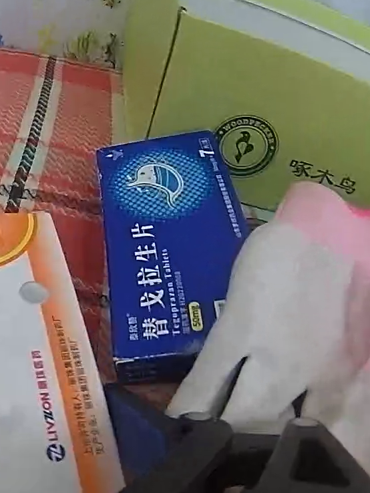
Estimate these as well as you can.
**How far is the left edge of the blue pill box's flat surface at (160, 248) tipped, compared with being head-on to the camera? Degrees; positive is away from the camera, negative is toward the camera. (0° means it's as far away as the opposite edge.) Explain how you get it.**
Normal (right, down, forward): [-0.01, -0.67, -0.75]
Result: 4

